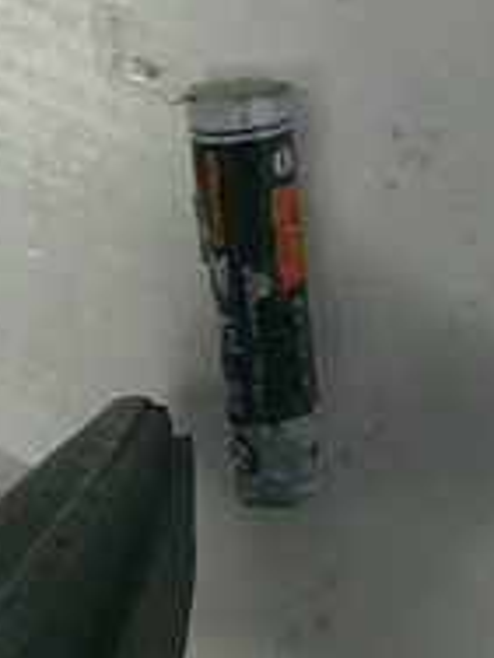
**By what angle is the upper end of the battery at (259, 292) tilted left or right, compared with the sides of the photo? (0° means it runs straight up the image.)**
left by 7°

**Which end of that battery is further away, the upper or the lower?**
the lower end

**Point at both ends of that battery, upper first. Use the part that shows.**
(232, 80) and (286, 506)

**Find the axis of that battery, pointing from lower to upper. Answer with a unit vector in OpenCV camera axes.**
x=-0.12, y=-0.93, z=-0.35

